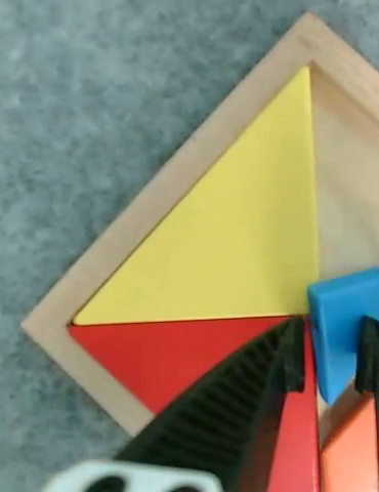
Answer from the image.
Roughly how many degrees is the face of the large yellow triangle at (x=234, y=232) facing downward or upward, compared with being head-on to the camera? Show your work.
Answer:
Normal (right, down, forward): [-0.34, -0.06, -0.94]
Result: Up by 5 degrees.
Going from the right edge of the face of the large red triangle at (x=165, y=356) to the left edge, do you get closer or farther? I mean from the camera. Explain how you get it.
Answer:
Normal (right, down, forward): [-0.33, -0.04, -0.94]
Result: Farther.
